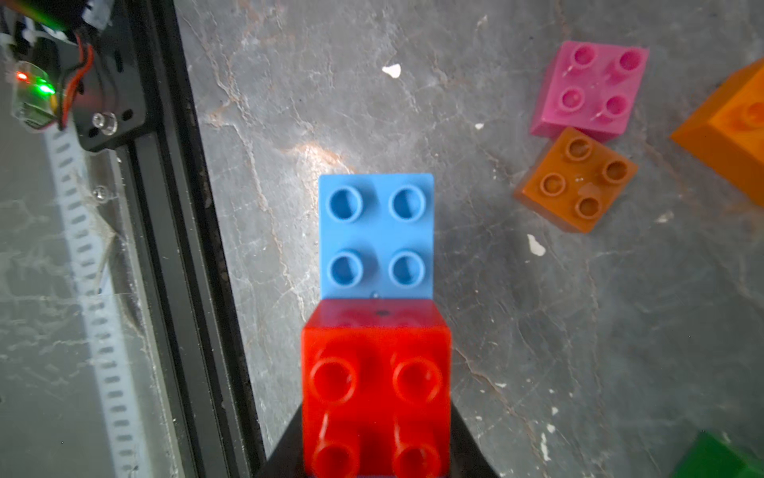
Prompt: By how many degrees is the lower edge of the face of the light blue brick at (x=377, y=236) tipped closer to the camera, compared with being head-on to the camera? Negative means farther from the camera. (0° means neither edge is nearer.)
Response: -3

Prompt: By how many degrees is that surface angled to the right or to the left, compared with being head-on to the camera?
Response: right by 1 deg

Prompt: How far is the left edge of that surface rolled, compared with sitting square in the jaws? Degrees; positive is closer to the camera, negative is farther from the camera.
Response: 1

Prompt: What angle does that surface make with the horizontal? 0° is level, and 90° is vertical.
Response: 14 deg

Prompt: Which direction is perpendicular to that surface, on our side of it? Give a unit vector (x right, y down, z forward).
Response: x=0.03, y=0.06, z=-1.00

